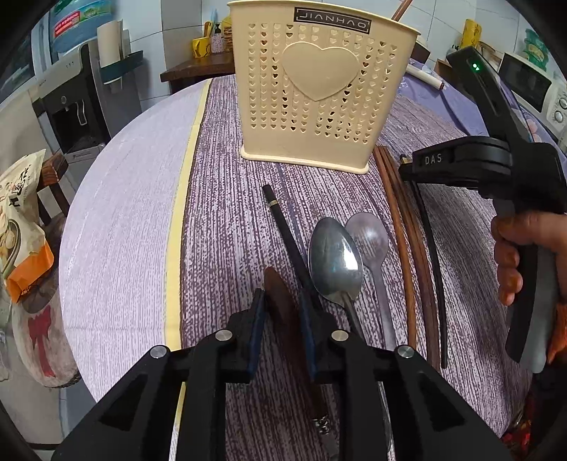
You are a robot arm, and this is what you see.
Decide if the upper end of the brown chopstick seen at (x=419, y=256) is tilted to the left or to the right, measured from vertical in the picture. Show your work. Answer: Ends: upper (x=380, y=145); lower (x=433, y=371)
Result: to the left
